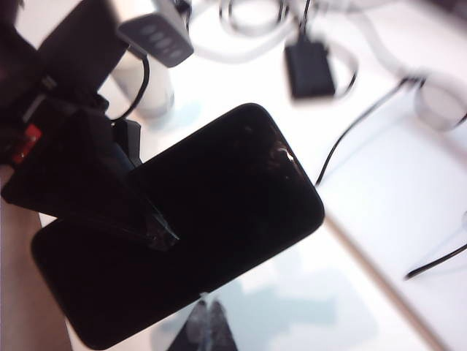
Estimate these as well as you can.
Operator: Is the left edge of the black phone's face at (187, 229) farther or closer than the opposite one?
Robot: Farther.
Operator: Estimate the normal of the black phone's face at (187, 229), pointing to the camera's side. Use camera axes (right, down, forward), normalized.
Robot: [-0.15, 0.00, -0.99]
